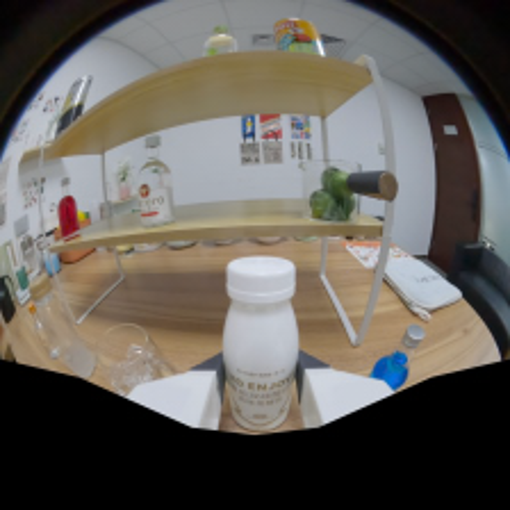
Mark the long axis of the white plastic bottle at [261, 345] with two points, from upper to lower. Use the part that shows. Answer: [265, 258] and [255, 429]
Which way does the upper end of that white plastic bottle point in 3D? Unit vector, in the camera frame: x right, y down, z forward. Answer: x=0.03, y=-0.99, z=-0.12
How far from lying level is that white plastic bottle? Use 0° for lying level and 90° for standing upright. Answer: 74 degrees.
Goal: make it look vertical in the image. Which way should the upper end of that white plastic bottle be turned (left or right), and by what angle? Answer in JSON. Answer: {"turn": "left", "degrees": 3}
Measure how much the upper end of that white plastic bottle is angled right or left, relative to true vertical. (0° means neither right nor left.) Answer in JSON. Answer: {"direction": "right", "degrees": 5}
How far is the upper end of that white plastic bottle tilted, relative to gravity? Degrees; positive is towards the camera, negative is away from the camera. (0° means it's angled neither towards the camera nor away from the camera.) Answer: -15
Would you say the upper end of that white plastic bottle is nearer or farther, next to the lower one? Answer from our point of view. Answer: Nearer.
